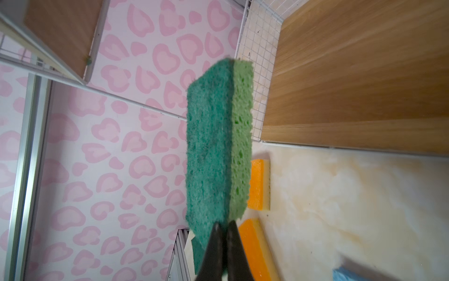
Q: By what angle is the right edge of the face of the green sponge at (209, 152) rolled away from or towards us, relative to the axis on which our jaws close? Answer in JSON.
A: {"direction": "towards", "degrees": 60}
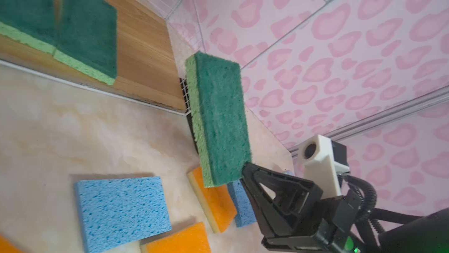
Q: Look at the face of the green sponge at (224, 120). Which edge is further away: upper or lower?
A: Upper.
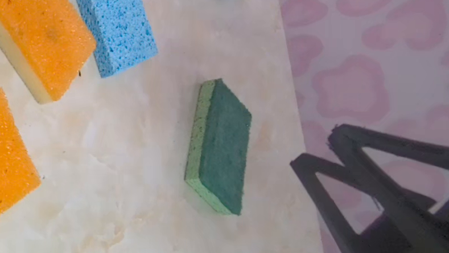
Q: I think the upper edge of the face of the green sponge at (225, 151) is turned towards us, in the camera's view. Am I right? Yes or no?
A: No.
